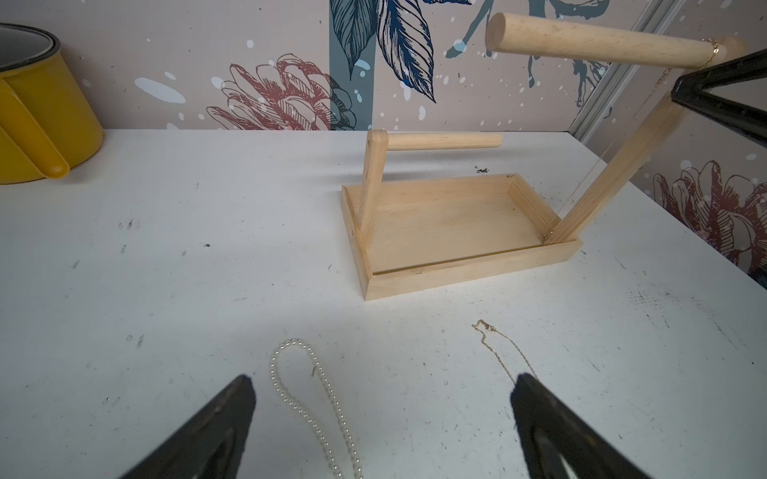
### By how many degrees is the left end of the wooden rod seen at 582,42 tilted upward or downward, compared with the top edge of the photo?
Upward by 6 degrees

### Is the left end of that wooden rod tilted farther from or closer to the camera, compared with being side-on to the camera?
Closer to the camera

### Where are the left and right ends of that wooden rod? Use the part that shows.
485,31 and 711,57

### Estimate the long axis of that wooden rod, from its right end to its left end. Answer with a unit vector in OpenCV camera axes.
(-0.95, 0.12, -0.29)

